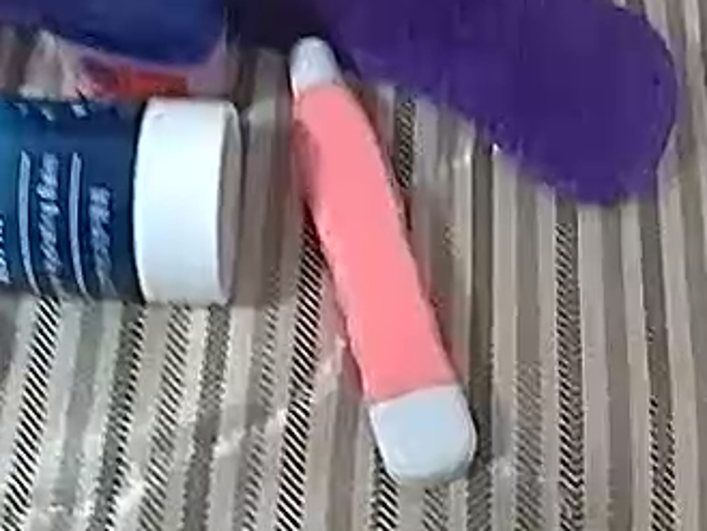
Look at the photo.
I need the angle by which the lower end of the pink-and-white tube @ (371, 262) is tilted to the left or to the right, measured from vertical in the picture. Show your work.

Ends: lower (437, 483); upper (305, 41)
Result: right by 17 degrees

